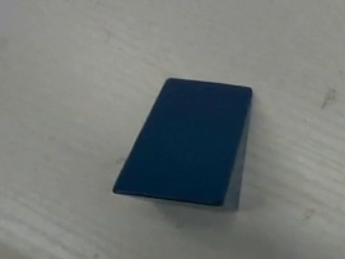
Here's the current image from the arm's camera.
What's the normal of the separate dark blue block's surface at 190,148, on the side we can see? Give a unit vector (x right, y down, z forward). [-0.11, -0.79, -0.60]
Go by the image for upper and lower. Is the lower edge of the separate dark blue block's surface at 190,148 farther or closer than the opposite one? Closer.
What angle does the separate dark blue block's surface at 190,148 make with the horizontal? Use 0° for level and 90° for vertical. 41 deg.
